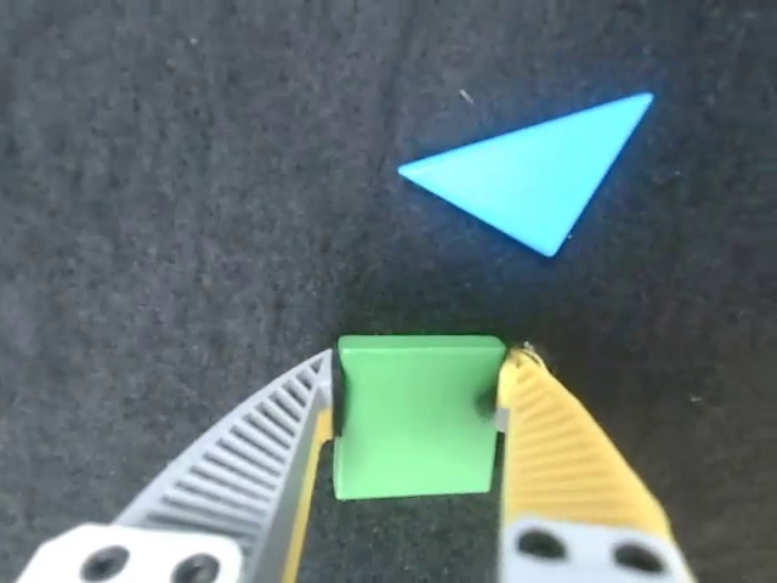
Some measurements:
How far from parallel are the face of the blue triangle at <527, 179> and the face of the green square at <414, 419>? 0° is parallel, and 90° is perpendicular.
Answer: 6 degrees.
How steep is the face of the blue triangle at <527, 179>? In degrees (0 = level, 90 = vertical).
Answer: 1 degree.
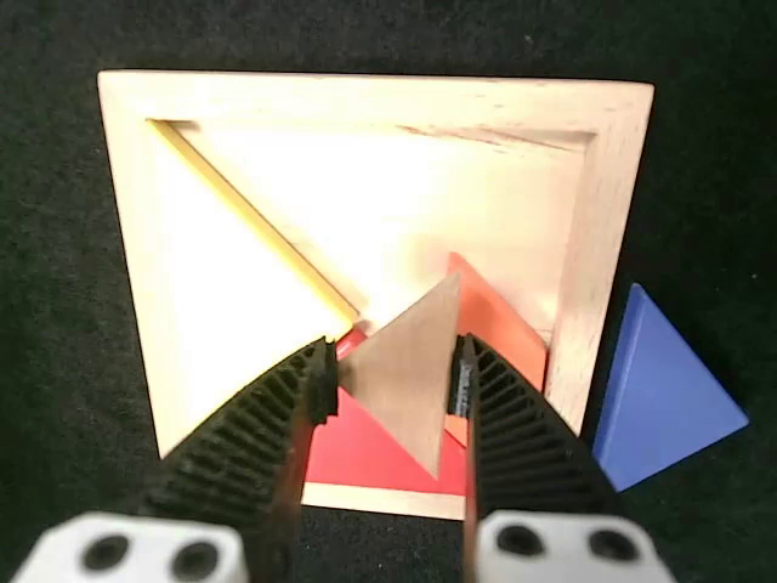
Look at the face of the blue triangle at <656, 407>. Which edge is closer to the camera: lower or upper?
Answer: The upper edge.
